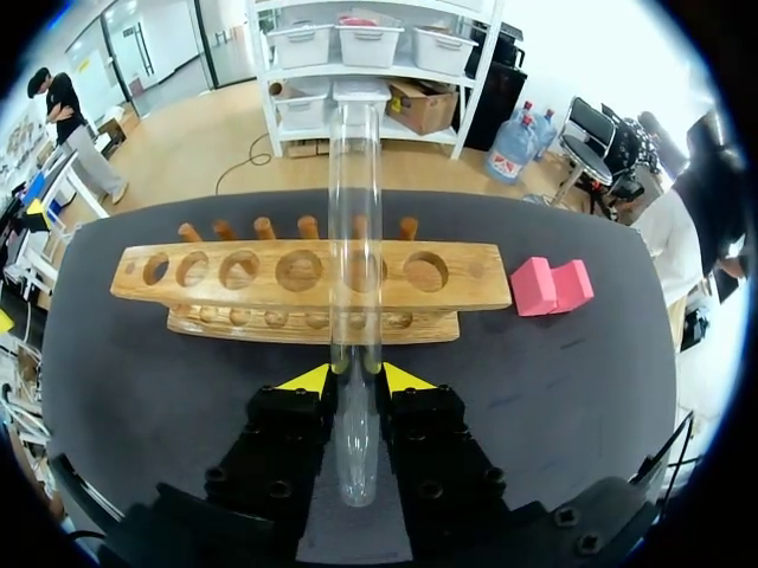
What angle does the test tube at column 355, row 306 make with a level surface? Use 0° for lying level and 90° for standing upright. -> 25 degrees
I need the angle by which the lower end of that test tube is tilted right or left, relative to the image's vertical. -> 0 degrees
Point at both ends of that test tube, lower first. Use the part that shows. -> column 357, row 506 and column 356, row 103
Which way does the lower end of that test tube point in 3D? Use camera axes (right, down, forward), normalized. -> (0.00, 1.00, 0.01)
